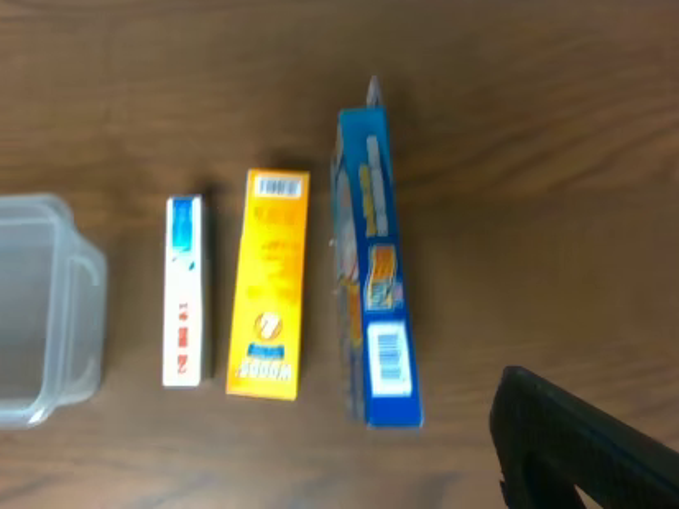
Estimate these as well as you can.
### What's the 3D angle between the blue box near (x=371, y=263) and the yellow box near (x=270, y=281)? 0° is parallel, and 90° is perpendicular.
7 deg

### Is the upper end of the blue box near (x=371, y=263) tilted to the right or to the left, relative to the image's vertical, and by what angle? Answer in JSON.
{"direction": "left", "degrees": 5}

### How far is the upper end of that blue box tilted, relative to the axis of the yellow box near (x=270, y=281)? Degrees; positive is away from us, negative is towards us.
-4

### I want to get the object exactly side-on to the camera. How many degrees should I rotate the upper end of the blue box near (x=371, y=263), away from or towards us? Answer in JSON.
{"turn": "towards", "degrees": 8}

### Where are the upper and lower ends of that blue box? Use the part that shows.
(x=358, y=109) and (x=384, y=427)

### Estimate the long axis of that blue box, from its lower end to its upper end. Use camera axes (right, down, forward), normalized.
(-0.06, -0.99, 0.15)

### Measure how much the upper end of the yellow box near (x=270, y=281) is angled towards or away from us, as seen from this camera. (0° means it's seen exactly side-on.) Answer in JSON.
{"direction": "away", "degrees": 9}

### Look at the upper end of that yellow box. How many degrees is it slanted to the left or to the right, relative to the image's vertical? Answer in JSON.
{"direction": "right", "degrees": 4}

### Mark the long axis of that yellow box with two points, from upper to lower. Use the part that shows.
(x=278, y=170) and (x=262, y=397)

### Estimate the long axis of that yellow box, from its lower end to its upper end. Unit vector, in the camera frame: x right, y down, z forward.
(0.04, -0.98, 0.21)

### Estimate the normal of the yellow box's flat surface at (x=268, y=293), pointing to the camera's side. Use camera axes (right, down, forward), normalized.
(0.09, -0.20, -0.98)

